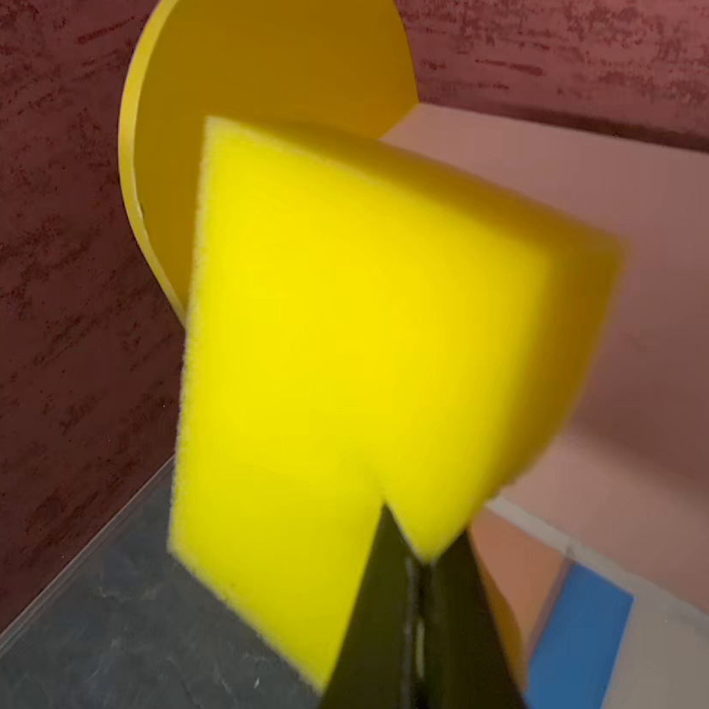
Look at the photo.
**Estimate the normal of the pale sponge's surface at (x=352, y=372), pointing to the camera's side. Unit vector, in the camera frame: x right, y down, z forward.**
(-0.67, 0.28, -0.69)

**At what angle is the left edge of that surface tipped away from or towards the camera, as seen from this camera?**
45° away.

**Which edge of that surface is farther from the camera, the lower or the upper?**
Lower.

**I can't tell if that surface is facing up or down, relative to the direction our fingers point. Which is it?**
Up.

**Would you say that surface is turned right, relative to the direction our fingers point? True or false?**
False.

